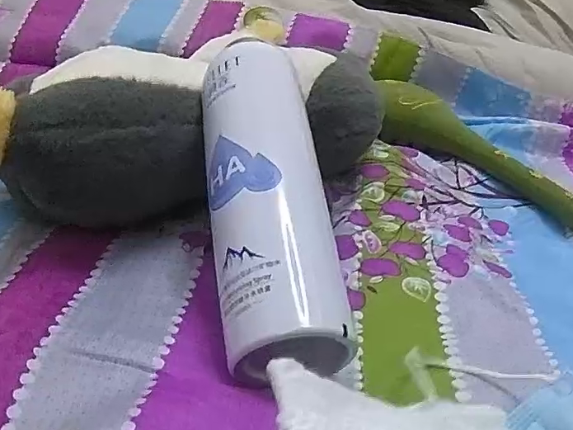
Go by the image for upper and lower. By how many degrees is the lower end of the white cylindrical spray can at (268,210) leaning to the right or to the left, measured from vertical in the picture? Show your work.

Ends: lower (303,381); upper (237,40)
Result: 11° right.

